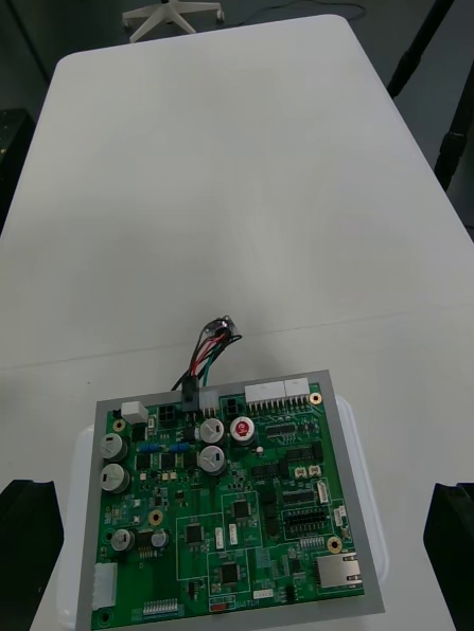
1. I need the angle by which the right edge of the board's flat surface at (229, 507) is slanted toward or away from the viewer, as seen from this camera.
8° toward the viewer
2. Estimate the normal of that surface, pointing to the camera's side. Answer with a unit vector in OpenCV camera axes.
x=-0.12, y=-0.50, z=-0.86
